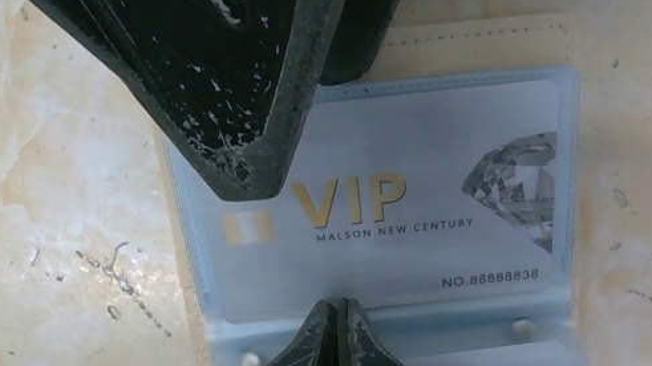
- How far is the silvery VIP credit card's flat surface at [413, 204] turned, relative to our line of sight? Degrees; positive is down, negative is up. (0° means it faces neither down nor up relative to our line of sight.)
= 16
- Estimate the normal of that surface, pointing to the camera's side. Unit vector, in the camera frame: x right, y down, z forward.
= (0.03, 0.23, -0.97)
